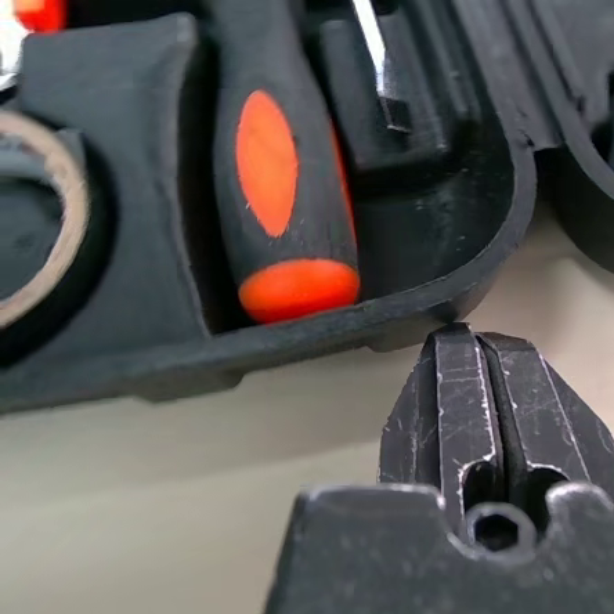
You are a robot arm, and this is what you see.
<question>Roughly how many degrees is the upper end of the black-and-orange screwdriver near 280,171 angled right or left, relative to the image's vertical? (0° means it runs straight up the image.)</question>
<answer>8° left.</answer>
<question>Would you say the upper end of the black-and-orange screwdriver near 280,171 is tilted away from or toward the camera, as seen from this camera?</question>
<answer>Away from the camera.</answer>
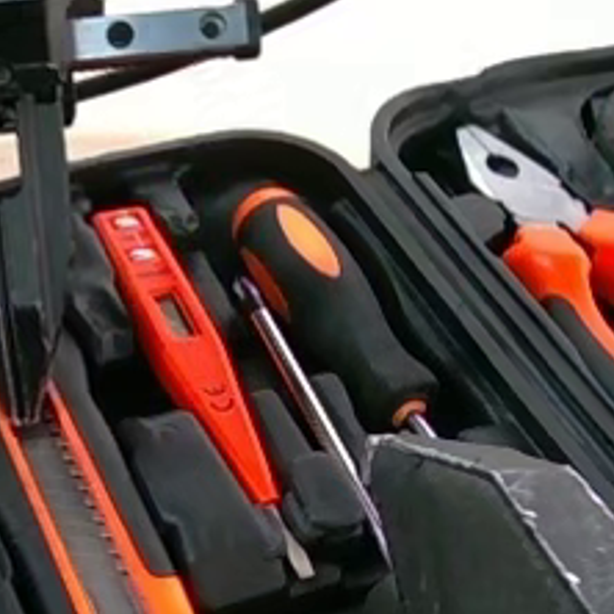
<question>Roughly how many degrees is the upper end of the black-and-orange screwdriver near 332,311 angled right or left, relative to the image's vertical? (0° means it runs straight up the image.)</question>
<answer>36° left.</answer>
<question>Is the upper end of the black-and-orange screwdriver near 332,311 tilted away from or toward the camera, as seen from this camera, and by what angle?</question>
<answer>37° away from the camera.</answer>
